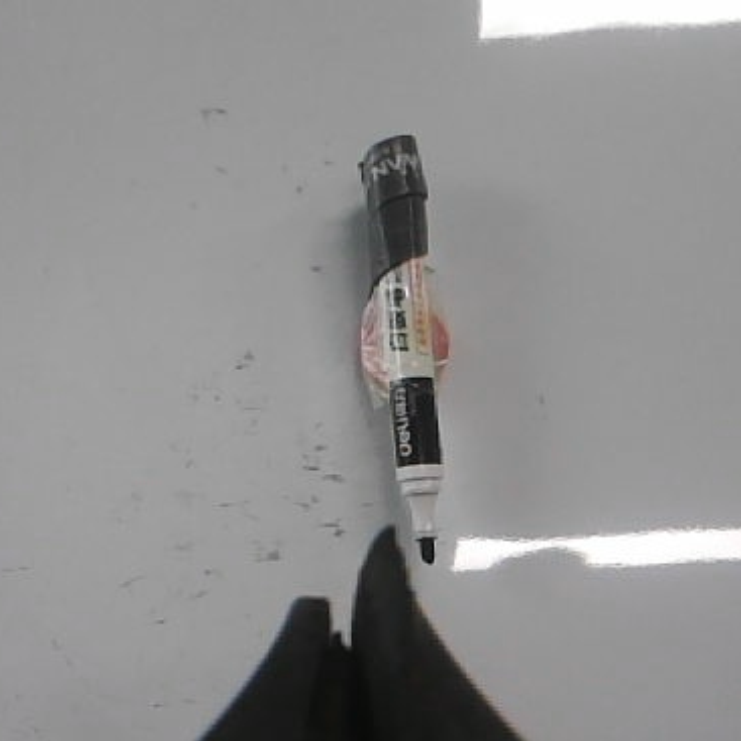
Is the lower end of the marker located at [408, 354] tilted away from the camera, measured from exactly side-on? no
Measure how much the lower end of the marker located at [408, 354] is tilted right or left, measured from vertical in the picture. 5 degrees right
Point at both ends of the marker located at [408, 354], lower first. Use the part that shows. [428, 562] and [388, 137]
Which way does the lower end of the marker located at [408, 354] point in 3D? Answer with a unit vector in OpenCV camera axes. x=0.09, y=0.98, z=-0.18
